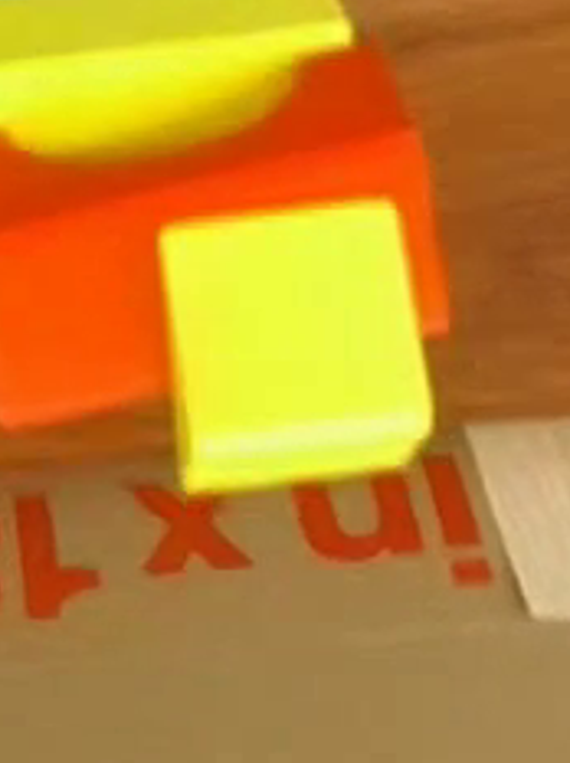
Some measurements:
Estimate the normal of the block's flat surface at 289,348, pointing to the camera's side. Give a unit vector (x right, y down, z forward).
[0.05, -0.04, -1.00]

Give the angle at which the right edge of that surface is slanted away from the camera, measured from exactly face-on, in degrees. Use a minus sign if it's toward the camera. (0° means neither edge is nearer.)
3

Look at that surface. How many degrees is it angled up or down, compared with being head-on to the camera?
3° up

